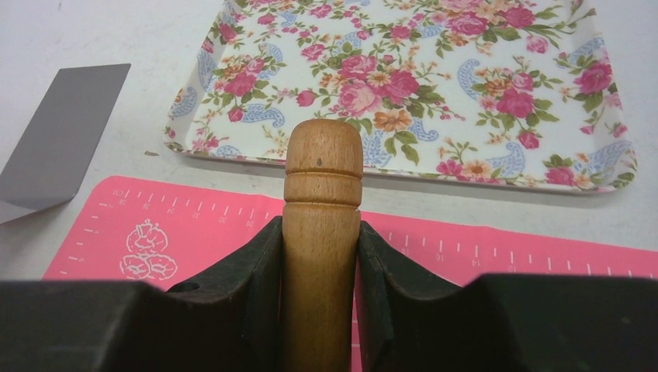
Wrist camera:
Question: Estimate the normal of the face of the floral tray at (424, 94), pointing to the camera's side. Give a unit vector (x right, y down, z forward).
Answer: [-0.11, -0.46, -0.88]

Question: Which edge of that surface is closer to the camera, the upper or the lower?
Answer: the lower edge

